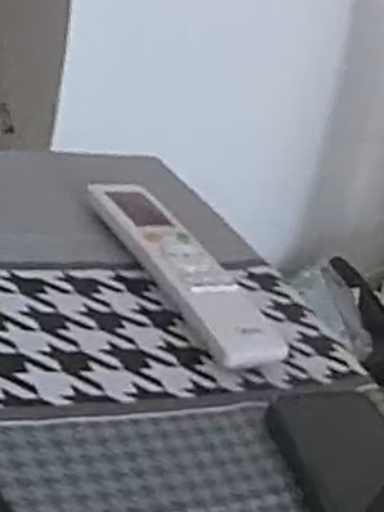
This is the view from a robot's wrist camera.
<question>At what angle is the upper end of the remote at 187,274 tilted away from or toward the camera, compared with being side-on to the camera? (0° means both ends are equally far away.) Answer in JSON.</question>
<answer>{"direction": "away", "degrees": 43}</answer>
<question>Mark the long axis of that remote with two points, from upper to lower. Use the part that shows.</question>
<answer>97,176 and 271,376</answer>
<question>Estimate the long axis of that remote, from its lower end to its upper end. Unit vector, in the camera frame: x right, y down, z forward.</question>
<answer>x=-0.53, y=-0.51, z=0.68</answer>
